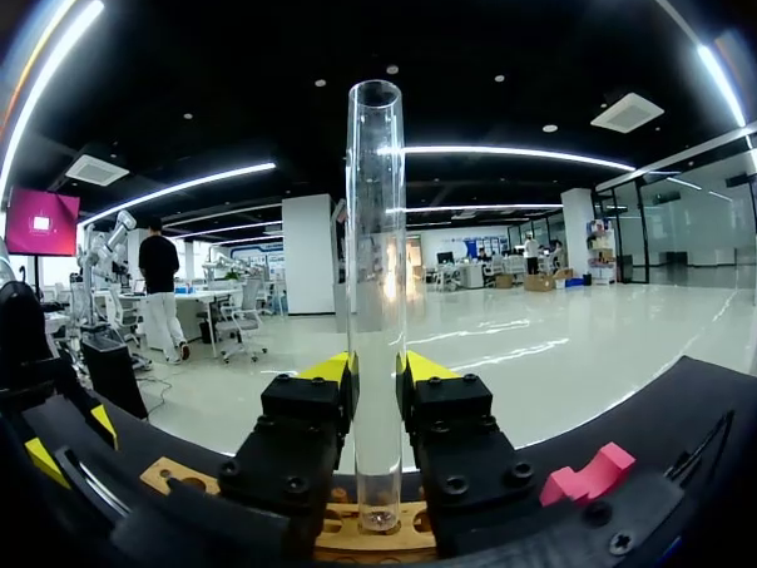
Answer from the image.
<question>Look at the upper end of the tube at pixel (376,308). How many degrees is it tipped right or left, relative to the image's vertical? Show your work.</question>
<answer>Ends: upper (376,80); lower (381,531)
Result: 1 deg left.</answer>
